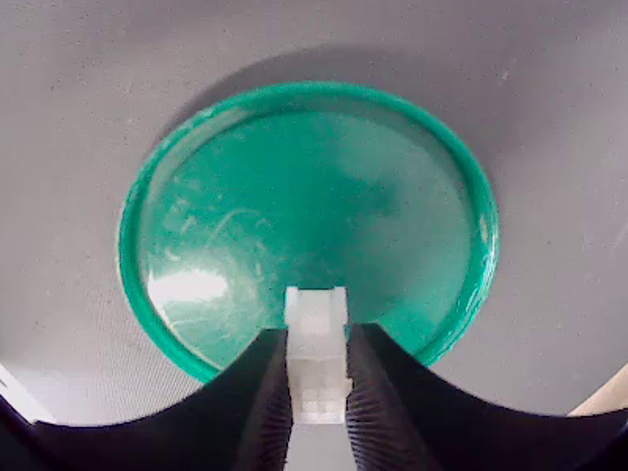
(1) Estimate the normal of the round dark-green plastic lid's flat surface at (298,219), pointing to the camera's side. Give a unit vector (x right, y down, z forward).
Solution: [0.12, 0.39, -0.91]
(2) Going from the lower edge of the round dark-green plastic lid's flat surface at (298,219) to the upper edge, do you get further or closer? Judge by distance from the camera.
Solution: Closer
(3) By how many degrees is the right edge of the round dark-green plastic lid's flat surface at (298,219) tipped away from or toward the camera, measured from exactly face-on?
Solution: Away from the camera by 6 degrees
